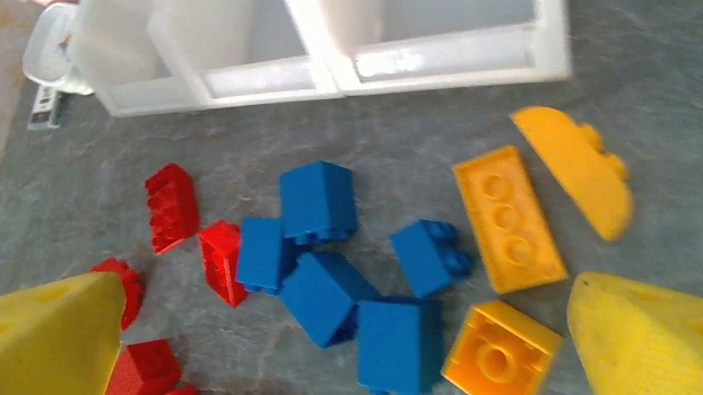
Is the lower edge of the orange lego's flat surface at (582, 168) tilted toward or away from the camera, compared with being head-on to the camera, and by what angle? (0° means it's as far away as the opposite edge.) 9° toward the camera
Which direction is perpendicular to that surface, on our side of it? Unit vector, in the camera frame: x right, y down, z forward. x=-0.51, y=-0.11, z=-0.85
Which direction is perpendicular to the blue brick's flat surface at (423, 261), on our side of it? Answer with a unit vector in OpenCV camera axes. x=-0.52, y=-0.10, z=-0.85
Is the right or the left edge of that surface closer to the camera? the right edge
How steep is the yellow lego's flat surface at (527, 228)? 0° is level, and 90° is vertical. 1°
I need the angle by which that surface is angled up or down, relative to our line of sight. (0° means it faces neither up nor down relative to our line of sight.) 2° up
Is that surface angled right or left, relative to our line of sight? left
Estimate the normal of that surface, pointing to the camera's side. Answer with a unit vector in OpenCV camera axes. x=-0.53, y=-0.11, z=-0.84
